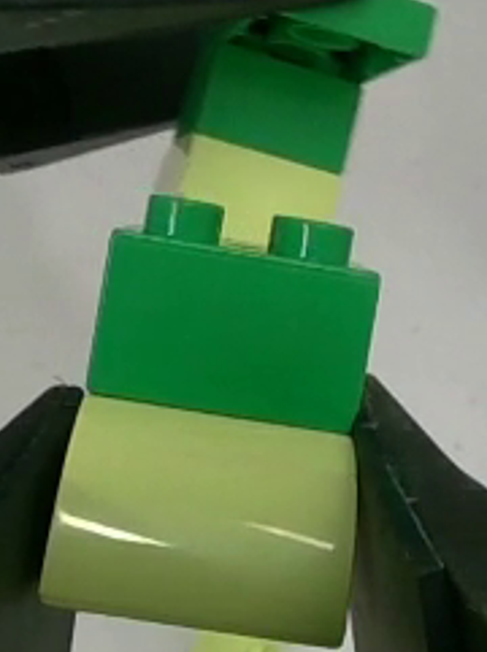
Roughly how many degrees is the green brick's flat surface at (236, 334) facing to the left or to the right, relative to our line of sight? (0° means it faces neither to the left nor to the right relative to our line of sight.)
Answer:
left by 1°
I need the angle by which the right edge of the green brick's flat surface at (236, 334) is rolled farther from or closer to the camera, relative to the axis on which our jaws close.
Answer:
farther by 1°
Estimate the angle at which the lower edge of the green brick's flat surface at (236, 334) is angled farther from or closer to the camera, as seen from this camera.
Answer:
closer by 6°
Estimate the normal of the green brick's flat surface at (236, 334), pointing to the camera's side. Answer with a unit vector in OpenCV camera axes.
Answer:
(-0.01, -0.11, -0.99)
